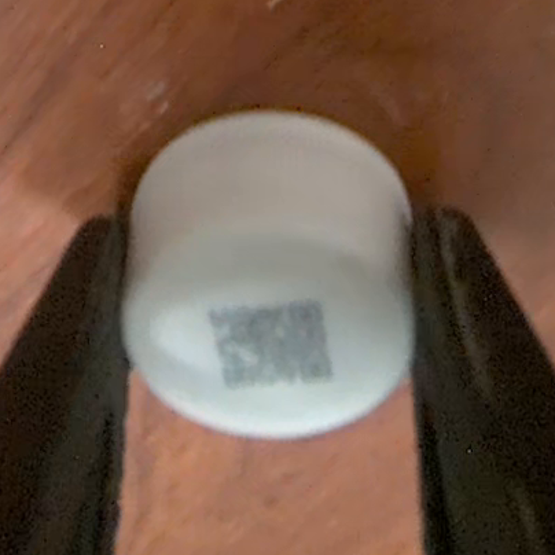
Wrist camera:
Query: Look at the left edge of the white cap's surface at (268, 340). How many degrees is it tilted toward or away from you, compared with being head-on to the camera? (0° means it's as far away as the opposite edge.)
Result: 1 degree toward me
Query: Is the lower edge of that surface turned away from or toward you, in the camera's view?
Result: away from me
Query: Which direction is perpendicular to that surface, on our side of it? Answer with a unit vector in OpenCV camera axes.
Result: (0.02, 0.72, -0.69)
